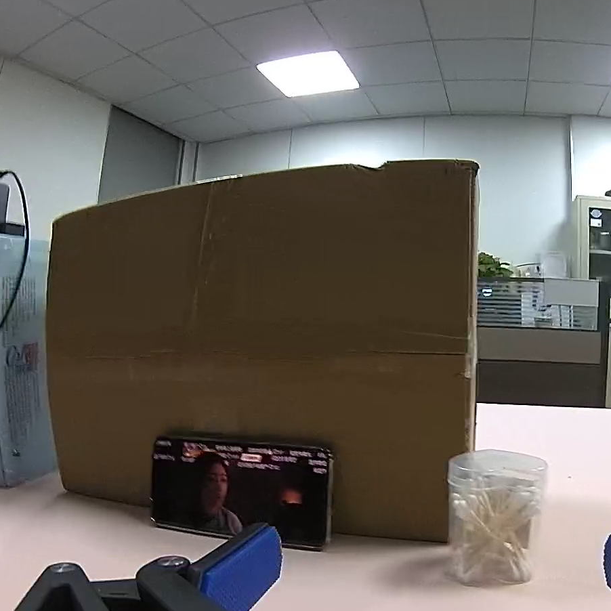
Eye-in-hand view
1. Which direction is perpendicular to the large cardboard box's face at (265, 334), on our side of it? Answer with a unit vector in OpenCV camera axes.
(-0.43, -0.07, -0.90)
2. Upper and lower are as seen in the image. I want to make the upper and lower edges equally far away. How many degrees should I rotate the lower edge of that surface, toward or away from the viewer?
Turn it 1° away from the viewer.
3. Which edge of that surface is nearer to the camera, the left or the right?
The right edge.
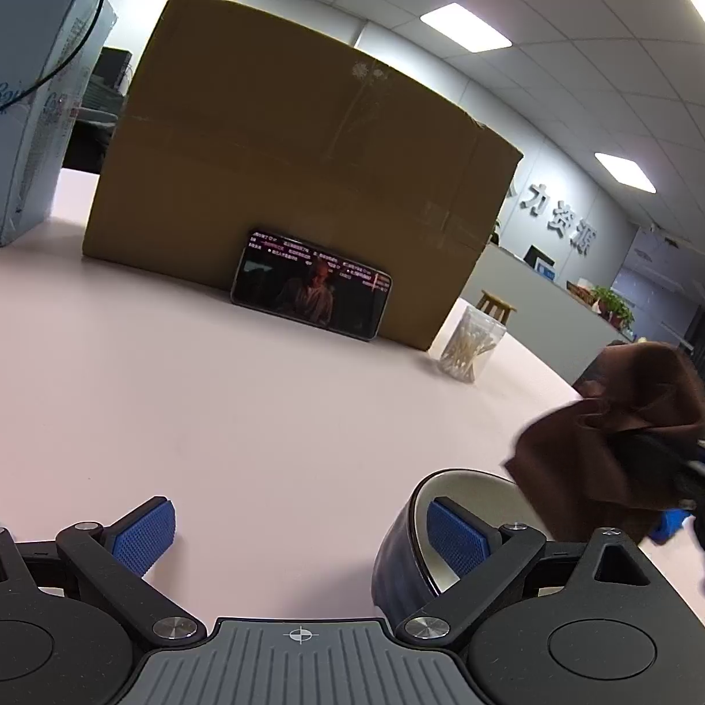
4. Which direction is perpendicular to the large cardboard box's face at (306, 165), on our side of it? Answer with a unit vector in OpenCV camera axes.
(0.30, 0.45, -0.84)
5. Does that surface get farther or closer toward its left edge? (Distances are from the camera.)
Closer.
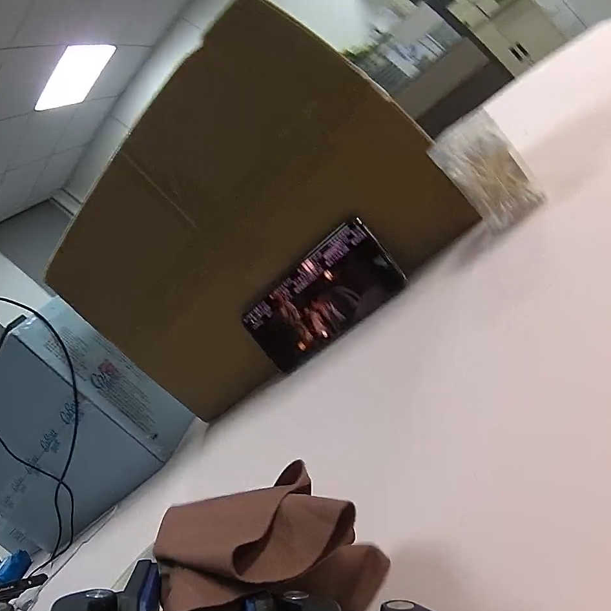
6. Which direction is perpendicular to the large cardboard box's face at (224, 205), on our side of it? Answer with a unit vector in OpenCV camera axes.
(-0.22, 0.40, -0.89)
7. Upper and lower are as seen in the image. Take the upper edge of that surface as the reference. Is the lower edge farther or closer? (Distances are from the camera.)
Farther.
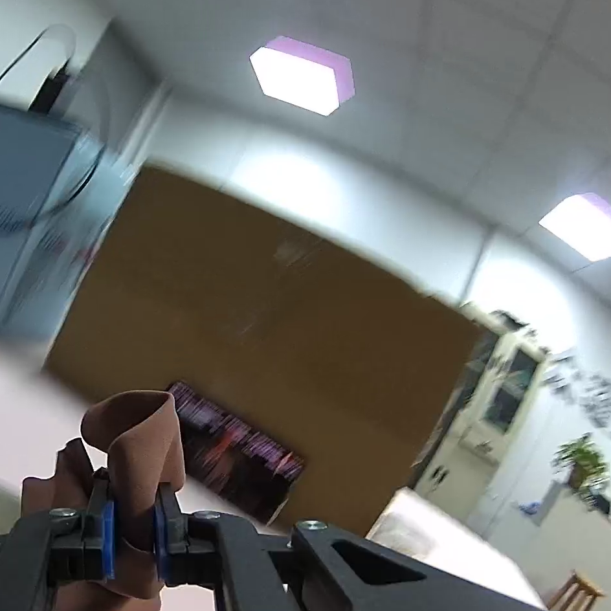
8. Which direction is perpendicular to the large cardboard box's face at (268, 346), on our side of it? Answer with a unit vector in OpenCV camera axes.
(-0.06, -0.15, -0.99)
